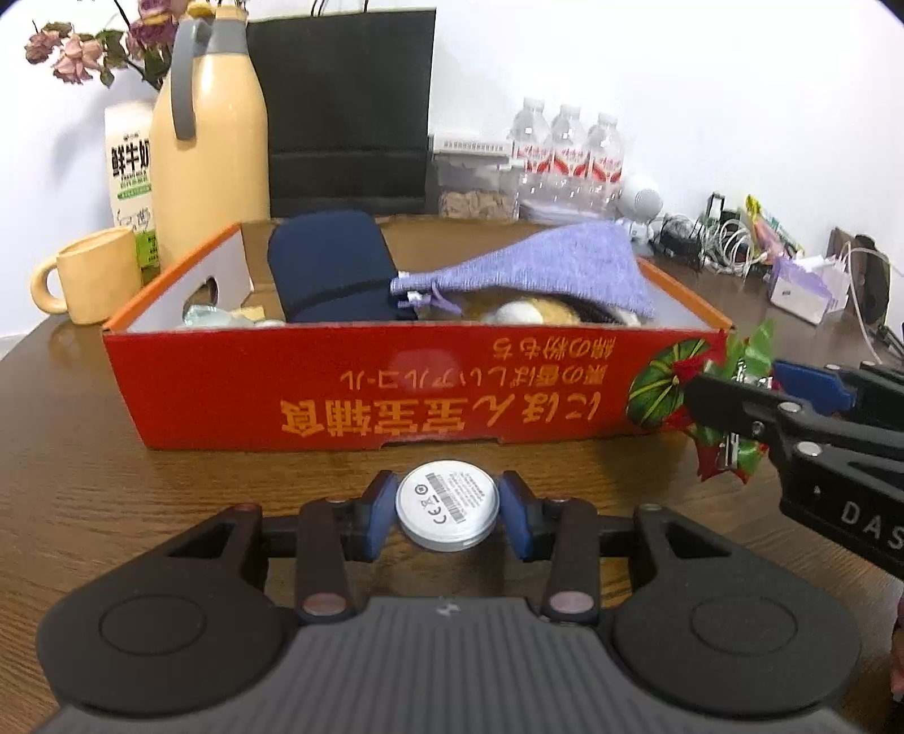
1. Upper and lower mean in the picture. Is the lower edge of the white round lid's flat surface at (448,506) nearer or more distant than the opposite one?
nearer
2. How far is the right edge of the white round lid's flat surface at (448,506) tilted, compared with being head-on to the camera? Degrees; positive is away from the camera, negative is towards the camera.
1
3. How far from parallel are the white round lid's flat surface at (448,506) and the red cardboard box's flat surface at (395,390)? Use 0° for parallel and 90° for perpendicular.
88°
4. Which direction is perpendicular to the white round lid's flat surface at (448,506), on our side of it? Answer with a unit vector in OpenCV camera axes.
[0.02, -0.80, -0.60]
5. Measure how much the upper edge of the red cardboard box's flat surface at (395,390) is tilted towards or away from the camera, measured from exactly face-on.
towards by 38°
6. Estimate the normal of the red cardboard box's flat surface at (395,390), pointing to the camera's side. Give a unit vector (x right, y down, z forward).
[0.14, 0.57, -0.81]
